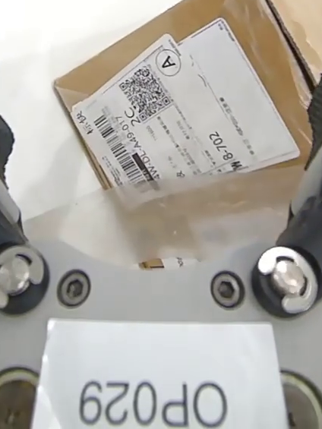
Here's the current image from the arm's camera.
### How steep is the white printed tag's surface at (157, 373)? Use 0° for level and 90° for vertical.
43°

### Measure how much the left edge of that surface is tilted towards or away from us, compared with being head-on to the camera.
3° towards us

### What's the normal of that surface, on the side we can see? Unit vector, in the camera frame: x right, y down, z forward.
(0.07, -0.39, -0.92)

